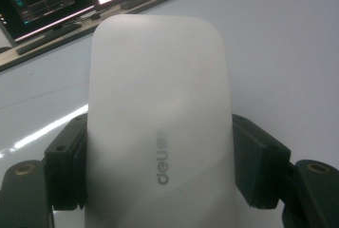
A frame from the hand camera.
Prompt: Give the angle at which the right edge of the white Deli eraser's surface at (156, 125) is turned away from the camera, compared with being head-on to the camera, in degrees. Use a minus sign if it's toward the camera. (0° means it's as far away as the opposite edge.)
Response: 8

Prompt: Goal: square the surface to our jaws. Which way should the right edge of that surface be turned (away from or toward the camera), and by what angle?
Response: Turn it toward the camera by 3 degrees.

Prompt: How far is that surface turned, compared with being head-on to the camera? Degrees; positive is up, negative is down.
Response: 7

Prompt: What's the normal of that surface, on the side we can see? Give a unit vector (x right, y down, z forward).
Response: [0.20, -0.18, -0.96]

